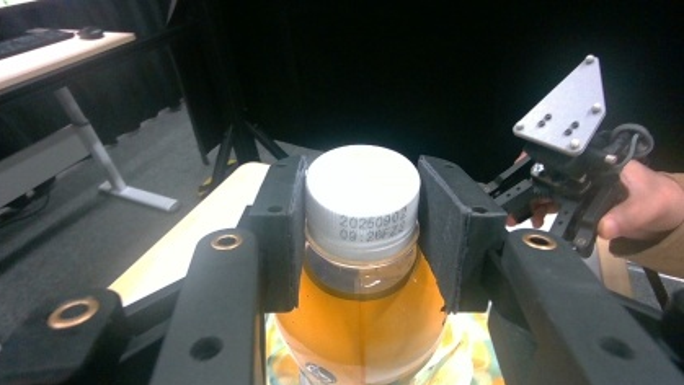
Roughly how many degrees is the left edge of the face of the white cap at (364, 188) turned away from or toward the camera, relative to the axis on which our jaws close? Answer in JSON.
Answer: {"direction": "none", "degrees": 0}
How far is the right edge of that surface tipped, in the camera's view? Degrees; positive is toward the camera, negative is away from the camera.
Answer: -4
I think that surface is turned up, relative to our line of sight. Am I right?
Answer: Yes.
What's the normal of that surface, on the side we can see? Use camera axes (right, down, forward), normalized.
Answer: x=0.00, y=-0.76, z=-0.65
